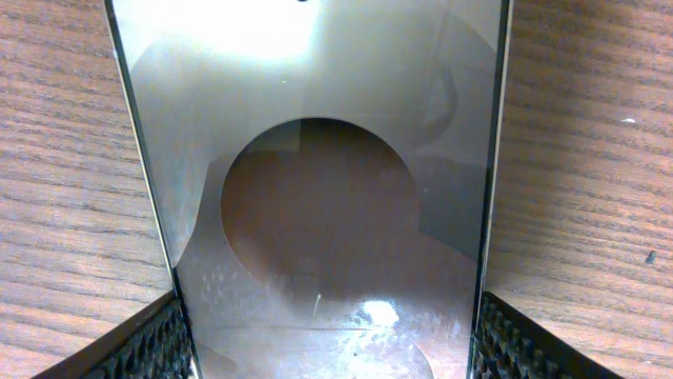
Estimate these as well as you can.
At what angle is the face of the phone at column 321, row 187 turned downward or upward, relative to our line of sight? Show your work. Normal (right, down, forward): [-0.03, 0.33, -0.94]
Result: 19 degrees down.
